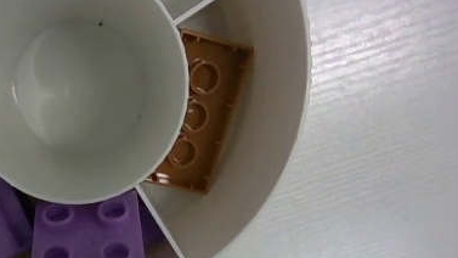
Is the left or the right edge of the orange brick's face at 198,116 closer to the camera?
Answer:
left
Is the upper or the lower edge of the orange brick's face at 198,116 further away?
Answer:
lower
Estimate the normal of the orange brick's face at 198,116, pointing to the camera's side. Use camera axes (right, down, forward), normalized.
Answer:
[0.29, 0.19, -0.94]
